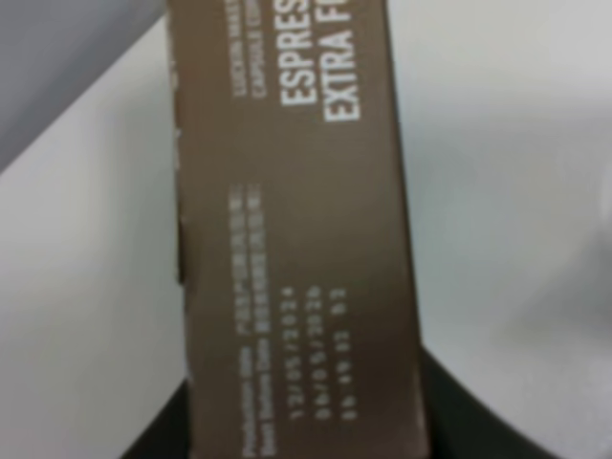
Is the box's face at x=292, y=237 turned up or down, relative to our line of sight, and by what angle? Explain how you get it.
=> Normal (right, down, forward): [0.01, -0.08, -1.00]
Result: Up by 4°
